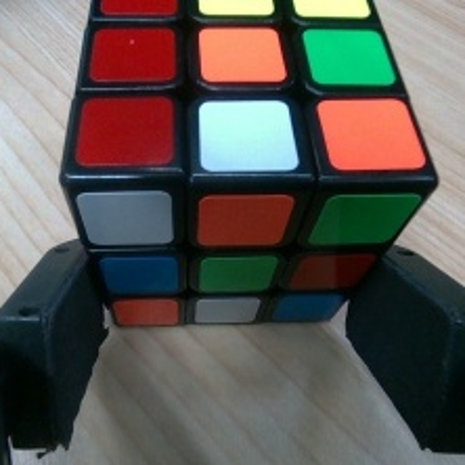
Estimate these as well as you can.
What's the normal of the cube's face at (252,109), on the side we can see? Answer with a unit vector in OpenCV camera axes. [0.11, -0.47, -0.87]
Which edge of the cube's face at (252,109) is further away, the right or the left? right
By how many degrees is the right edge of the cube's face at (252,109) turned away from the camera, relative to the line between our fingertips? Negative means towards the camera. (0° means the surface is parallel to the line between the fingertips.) 0
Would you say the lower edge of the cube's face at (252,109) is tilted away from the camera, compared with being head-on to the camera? no
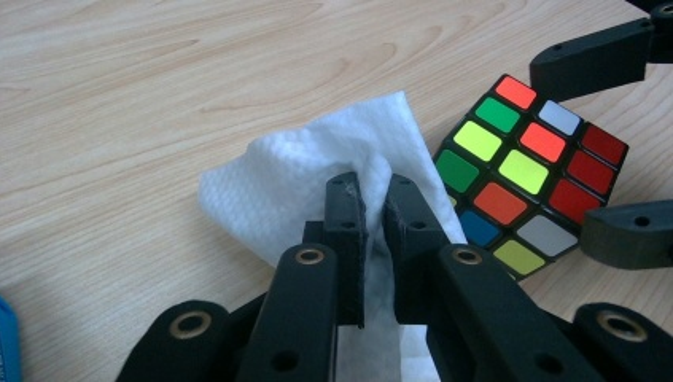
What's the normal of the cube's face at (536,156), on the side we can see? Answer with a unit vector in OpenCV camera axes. [0.11, -0.52, -0.85]
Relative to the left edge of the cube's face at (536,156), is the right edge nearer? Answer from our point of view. no
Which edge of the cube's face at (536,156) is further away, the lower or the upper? upper
